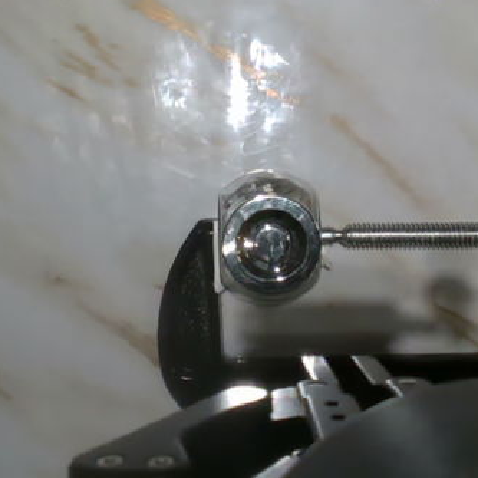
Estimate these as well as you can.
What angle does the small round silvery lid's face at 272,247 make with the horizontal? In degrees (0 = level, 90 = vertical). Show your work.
Normal (right, down, forward): x=-0.09, y=0.06, z=-0.99
Up: x=-0.01, y=0.09, z=-1.00
Result: 5°.
